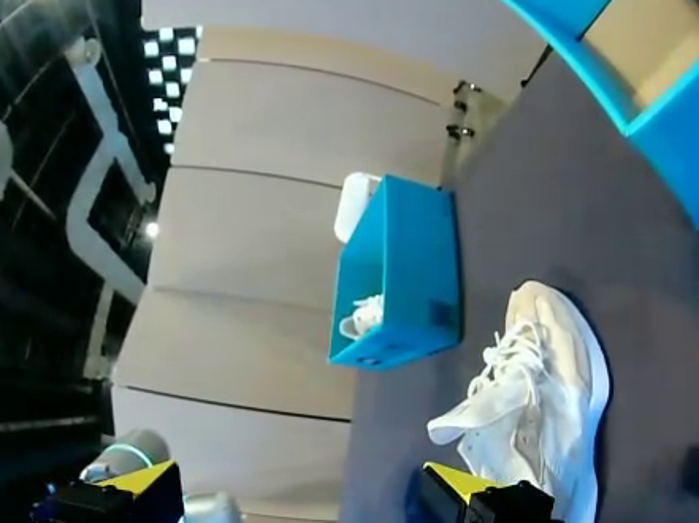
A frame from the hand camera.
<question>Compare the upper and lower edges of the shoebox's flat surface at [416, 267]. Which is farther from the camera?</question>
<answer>Upper.</answer>
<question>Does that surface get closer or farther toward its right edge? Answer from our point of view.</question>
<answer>Farther.</answer>
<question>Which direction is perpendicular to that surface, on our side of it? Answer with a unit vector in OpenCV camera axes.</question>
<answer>[0.27, -0.43, -0.86]</answer>
